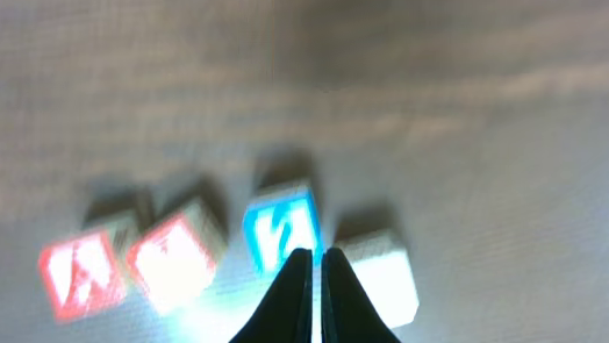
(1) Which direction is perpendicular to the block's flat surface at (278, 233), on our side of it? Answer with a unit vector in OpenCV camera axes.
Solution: x=0.00, y=0.14, z=-0.99
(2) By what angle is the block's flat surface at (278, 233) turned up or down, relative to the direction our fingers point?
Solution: up by 24 degrees
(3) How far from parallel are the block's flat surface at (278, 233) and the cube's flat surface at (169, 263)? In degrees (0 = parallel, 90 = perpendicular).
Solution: 1 degree
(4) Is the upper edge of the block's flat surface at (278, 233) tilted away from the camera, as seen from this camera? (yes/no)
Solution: no
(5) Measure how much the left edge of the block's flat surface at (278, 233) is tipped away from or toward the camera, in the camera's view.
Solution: away by 4 degrees
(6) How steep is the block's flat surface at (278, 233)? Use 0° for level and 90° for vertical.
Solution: 1 degree
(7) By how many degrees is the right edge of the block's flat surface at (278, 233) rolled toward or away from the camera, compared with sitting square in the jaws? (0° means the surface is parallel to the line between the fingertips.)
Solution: away by 1 degree
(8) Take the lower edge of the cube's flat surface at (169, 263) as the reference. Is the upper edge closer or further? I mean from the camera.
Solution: closer
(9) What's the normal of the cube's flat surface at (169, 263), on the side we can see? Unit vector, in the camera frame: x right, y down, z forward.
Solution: x=0.01, y=0.15, z=-0.99
